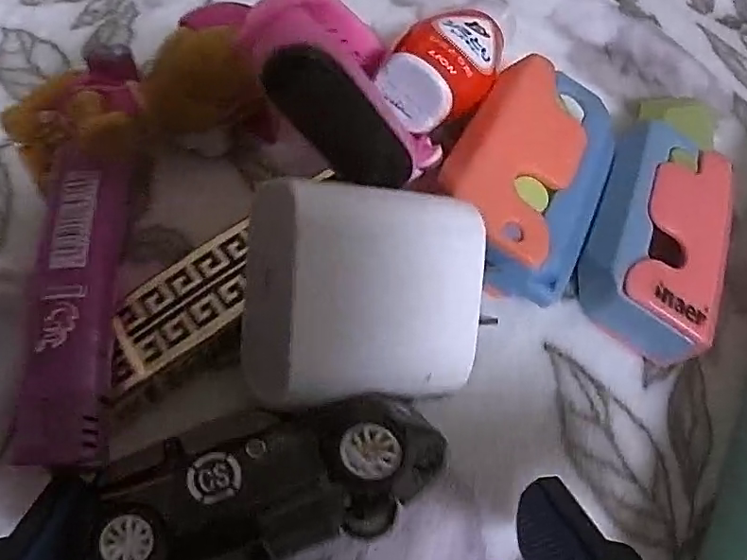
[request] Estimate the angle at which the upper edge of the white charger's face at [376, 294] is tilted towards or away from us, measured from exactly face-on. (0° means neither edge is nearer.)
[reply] Towards by 4°
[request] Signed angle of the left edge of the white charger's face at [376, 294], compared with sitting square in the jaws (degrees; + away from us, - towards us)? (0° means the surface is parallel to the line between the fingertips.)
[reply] -22
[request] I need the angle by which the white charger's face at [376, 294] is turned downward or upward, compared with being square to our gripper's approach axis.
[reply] Up by 9°
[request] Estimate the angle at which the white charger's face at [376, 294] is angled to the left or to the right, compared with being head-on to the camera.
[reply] Right by 29°
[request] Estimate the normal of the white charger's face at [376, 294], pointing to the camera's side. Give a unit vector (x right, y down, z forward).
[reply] (0.48, 0.03, -0.88)
